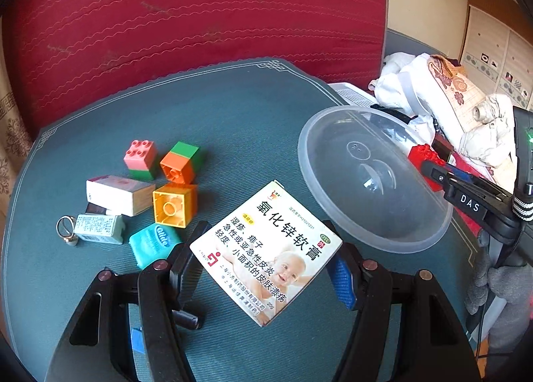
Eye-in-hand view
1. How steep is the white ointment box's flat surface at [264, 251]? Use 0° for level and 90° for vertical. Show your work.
Normal (right, down, forward): x=0.07, y=-0.50, z=-0.86
Up: x=0.05, y=-0.58, z=-0.81
Result: 5°
